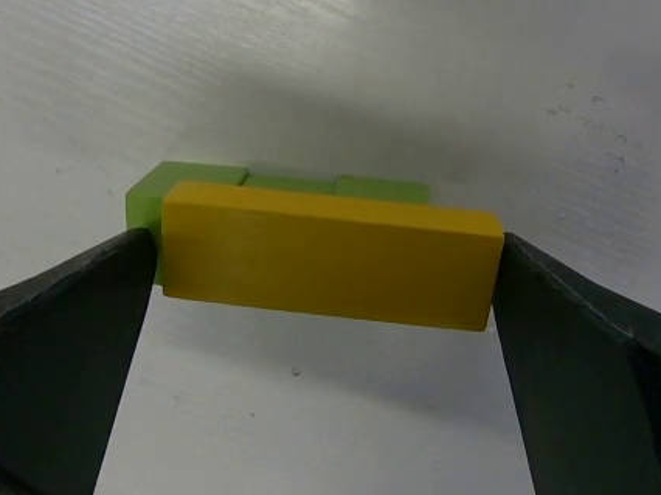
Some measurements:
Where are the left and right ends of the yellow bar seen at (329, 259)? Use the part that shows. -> (157, 239) and (500, 279)
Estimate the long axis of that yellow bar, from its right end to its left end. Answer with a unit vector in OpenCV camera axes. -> (-0.99, -0.11, 0.07)
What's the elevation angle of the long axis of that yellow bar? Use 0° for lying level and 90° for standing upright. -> 1°
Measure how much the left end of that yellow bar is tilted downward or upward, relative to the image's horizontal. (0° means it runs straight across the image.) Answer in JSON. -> {"direction": "up", "degrees": 7}
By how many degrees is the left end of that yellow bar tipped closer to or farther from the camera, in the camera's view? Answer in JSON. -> {"direction": "farther", "degrees": 4}
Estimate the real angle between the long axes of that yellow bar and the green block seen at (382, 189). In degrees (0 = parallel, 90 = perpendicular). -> 2°
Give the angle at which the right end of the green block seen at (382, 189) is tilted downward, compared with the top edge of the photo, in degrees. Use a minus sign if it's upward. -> 6
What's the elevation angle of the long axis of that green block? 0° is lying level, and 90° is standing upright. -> 2°
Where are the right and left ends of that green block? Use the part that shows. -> (429, 194) and (335, 184)
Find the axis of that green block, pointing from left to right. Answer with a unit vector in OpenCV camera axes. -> (0.99, 0.10, -0.03)
